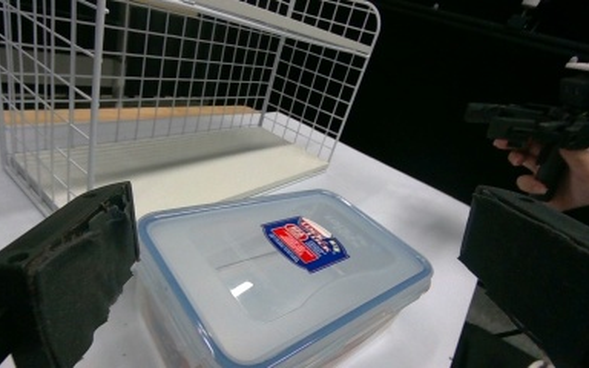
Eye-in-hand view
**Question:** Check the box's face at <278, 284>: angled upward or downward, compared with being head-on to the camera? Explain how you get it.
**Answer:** Normal (right, down, forward): x=0.30, y=-0.85, z=-0.42
Result: Upward

